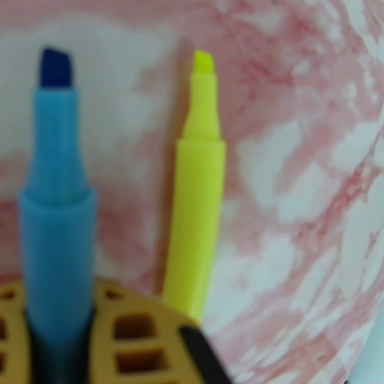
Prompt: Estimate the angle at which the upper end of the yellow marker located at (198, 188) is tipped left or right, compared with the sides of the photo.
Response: 6 deg right

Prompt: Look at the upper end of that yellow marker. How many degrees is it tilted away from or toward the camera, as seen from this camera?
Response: 11 deg toward the camera

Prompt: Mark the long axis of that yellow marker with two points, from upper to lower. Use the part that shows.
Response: (203, 51) and (175, 320)

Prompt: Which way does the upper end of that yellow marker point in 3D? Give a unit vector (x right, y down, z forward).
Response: (0.08, -0.98, -0.18)

